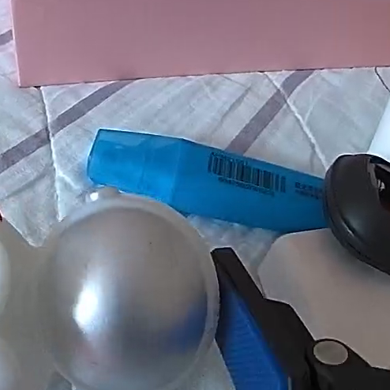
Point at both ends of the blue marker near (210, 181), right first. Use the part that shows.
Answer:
(329, 213) and (91, 148)
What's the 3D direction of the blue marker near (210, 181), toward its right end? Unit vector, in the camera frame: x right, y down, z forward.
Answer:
(0.96, 0.26, 0.09)
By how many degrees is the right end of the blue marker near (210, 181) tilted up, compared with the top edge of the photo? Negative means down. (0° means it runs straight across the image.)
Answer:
-15
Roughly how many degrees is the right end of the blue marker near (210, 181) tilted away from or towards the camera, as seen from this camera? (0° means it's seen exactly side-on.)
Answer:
Away by 7 degrees
